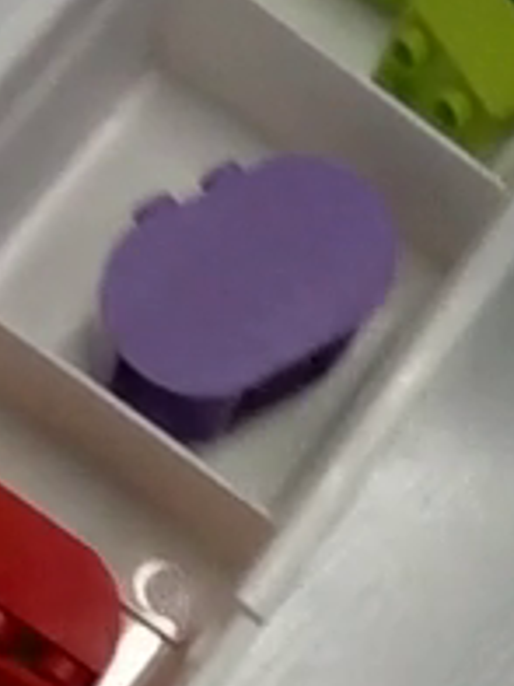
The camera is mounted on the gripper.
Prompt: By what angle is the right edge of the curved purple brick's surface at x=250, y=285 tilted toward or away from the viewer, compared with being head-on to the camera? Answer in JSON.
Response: {"direction": "away", "degrees": 11}

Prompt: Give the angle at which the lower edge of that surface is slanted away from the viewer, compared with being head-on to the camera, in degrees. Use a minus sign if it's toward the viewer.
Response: -24

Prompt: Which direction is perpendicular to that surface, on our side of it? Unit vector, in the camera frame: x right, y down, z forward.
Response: (0.18, -0.37, -0.91)

